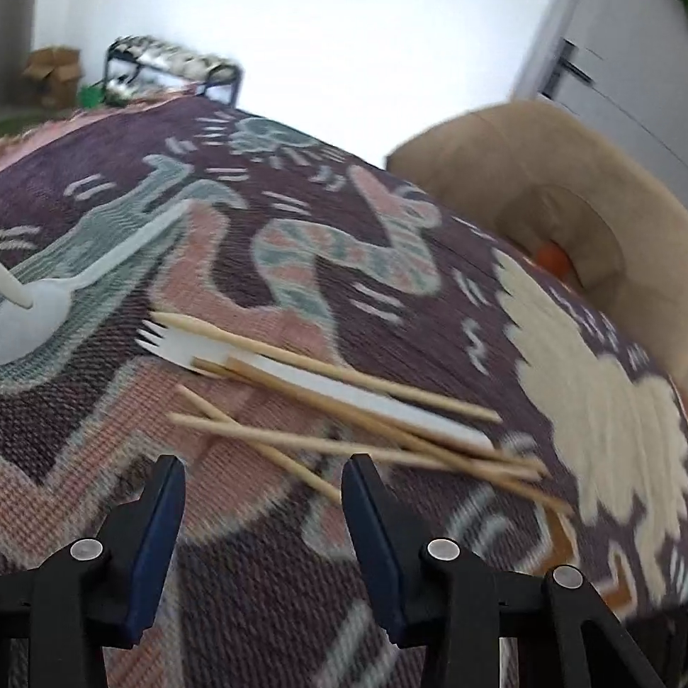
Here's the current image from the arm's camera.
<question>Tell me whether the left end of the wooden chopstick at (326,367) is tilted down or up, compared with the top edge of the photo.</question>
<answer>up</answer>
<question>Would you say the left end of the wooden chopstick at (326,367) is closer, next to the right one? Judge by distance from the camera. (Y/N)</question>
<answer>Y</answer>
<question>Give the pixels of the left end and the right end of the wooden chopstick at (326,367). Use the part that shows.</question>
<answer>(150,314) and (500,421)</answer>
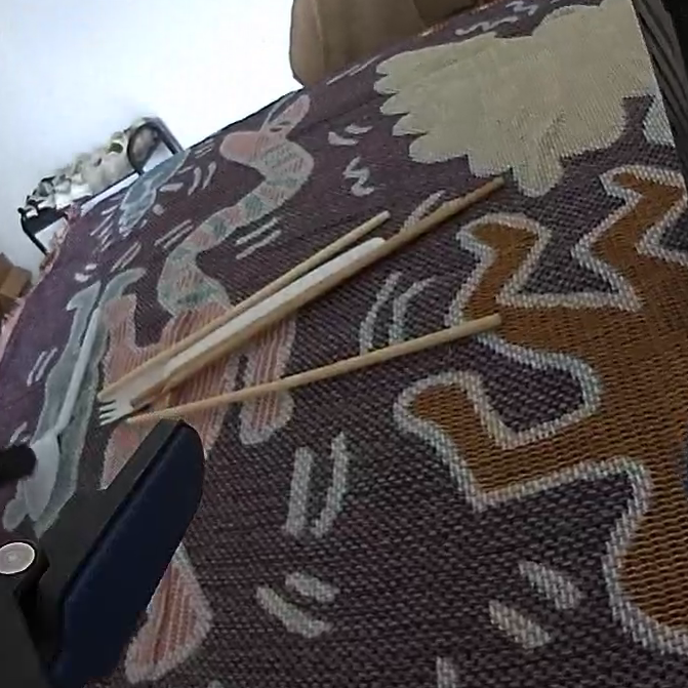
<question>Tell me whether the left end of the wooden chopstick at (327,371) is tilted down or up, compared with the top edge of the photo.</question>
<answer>down</answer>
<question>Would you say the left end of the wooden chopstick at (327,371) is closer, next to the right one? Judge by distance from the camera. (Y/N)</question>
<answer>N</answer>
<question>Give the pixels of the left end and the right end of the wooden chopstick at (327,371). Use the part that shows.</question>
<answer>(152,419) and (502,319)</answer>
